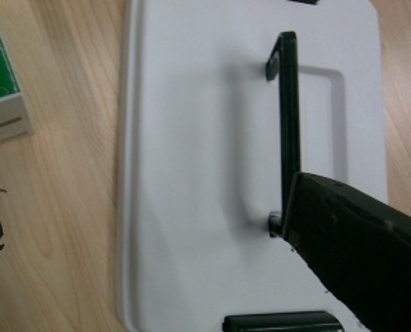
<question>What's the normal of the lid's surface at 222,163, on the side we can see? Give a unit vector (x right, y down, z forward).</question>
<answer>x=0.46, y=-0.08, z=-0.88</answer>
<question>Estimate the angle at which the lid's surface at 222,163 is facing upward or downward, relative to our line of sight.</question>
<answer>Up by 6°.</answer>
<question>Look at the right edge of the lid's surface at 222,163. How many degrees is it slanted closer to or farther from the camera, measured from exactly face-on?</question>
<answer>Farther by 30°.</answer>
